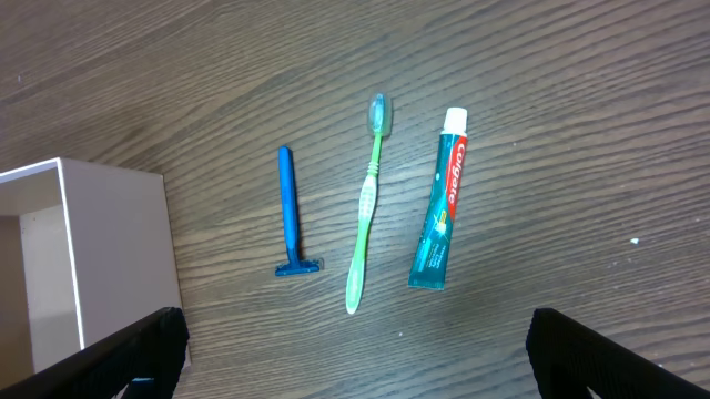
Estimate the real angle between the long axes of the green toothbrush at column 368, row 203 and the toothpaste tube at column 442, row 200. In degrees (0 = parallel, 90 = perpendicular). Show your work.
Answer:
Ends: upper column 385, row 94; lower column 350, row 313
Axis, lower to upper (right, down, forward): x=0.16, y=-0.99, z=0.01
Other ends: upper column 459, row 108; lower column 426, row 290
Other axis, lower to upper: x=0.17, y=-0.98, z=-0.03
Result: 2 degrees.
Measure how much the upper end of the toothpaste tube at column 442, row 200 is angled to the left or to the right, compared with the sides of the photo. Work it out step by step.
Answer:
Ends: upper column 459, row 108; lower column 426, row 290
Result: 10 degrees right.
